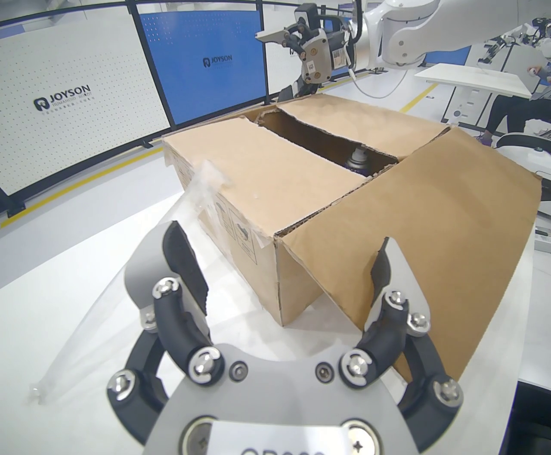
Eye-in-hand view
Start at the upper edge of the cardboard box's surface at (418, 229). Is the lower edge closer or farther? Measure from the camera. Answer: closer
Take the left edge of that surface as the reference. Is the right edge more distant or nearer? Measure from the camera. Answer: more distant
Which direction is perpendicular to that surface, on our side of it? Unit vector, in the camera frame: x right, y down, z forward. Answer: x=0.08, y=-0.55, z=-0.83
